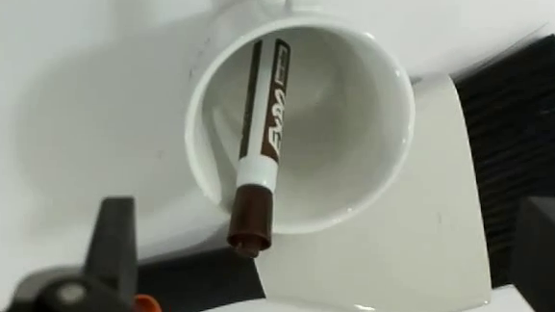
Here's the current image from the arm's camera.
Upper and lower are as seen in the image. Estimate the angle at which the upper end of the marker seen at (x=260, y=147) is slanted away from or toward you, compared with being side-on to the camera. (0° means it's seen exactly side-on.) away by 33°
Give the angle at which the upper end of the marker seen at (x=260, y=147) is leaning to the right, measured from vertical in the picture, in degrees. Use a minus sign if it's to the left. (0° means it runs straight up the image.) 7
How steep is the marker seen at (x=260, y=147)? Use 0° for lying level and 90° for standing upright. 53°
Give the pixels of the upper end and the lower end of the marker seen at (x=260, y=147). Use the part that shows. (x=273, y=38) and (x=247, y=256)
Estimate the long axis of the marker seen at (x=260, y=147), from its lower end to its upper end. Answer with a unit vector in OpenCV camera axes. (0.09, -0.85, 0.52)
